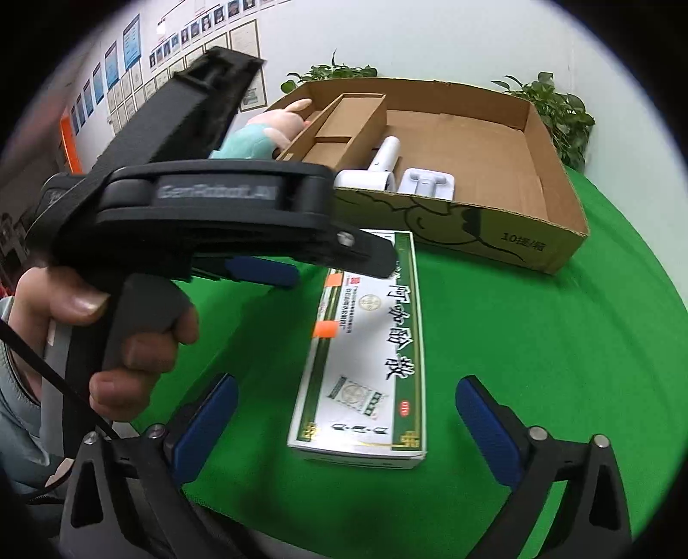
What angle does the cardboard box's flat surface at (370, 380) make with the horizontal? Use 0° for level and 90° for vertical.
2°.
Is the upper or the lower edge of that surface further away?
The upper edge.
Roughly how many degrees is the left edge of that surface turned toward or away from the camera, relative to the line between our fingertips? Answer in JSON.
{"direction": "away", "degrees": 6}
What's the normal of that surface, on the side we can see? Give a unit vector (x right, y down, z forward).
x=-0.11, y=-0.71, z=-0.70
